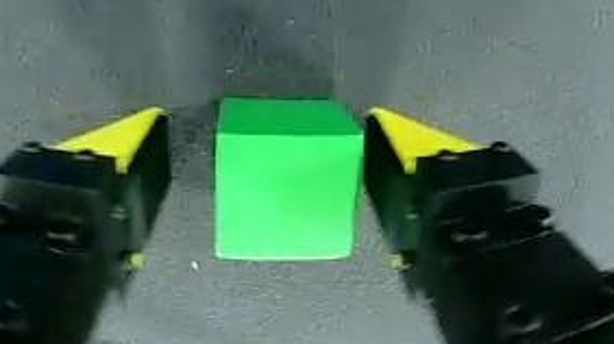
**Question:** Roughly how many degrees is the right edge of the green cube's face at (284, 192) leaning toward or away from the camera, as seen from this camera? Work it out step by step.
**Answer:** Normal (right, down, forward): x=0.13, y=0.38, z=-0.92
Result: away from the camera by 5 degrees

